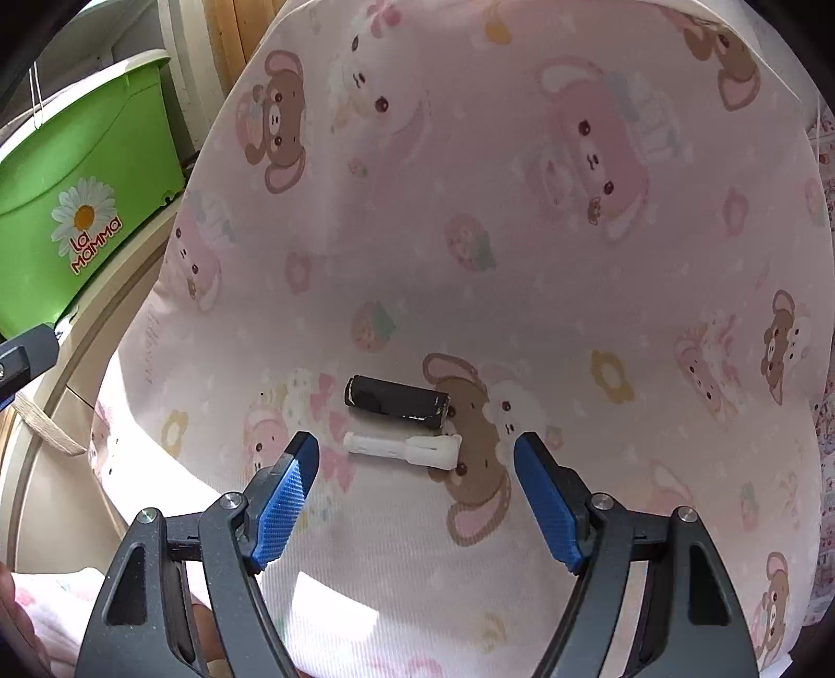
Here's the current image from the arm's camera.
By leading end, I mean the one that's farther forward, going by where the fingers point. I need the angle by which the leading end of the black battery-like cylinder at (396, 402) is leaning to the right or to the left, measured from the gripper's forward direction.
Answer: To the left by 75 degrees.
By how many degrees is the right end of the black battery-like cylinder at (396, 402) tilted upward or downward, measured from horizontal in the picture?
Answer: Downward by 14 degrees.
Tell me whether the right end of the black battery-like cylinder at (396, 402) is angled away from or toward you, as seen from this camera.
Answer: Toward me.
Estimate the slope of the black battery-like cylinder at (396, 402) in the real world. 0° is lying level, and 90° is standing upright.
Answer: 2 degrees.
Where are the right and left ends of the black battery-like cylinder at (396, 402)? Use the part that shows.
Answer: (447, 414) and (345, 388)
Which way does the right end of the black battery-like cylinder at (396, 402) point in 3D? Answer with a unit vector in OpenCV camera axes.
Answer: [0.96, 0.20, -0.21]
